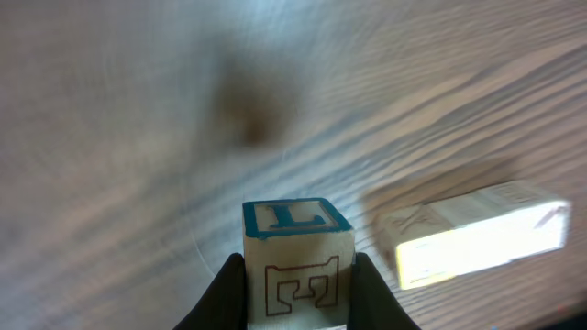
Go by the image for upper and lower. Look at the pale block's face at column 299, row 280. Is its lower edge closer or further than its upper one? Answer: further
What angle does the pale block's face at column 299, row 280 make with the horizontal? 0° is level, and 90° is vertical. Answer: 9°
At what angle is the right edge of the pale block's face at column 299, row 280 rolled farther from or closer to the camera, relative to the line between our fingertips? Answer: 10° farther from the camera
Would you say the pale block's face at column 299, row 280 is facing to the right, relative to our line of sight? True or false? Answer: true
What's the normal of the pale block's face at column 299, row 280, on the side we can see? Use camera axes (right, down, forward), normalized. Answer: (0.16, 0.18, -0.97)
